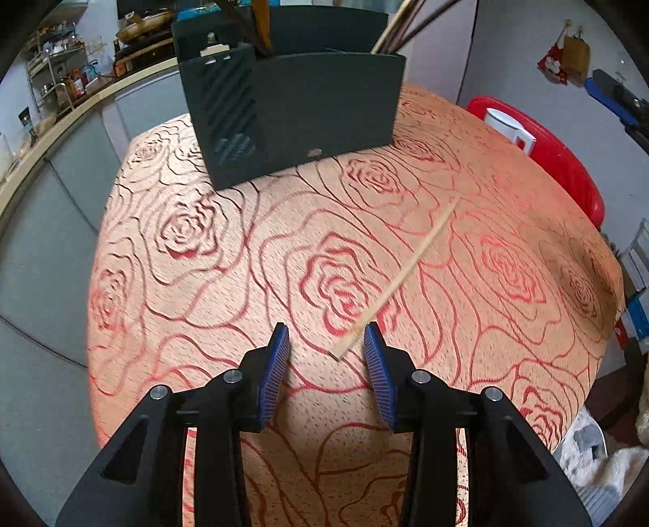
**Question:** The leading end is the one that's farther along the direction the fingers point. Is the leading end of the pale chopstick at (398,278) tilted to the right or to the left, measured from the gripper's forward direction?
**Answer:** to the right

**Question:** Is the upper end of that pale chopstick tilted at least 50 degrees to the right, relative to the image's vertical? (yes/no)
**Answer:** no

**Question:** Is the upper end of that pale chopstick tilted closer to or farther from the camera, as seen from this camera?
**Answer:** farther from the camera

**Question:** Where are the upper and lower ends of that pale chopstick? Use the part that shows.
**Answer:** (458,196) and (332,357)

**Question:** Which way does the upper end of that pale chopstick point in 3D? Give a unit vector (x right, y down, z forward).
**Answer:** (0.66, -0.61, 0.44)

